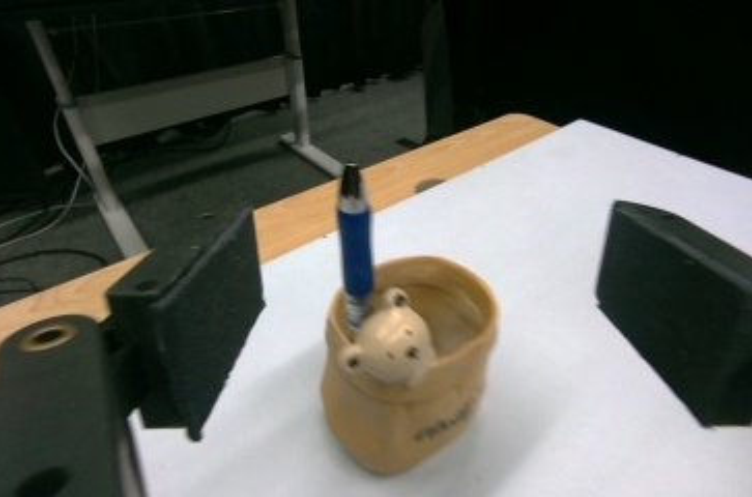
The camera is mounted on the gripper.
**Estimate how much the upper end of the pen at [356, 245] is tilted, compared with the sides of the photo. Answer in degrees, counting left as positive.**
4

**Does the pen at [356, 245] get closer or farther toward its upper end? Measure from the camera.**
closer

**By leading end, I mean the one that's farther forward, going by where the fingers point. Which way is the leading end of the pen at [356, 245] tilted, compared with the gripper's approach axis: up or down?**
down

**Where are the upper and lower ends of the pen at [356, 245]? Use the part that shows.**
[350, 164] and [361, 325]

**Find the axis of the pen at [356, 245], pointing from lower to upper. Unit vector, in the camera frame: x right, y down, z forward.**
[-0.03, -0.77, -0.64]

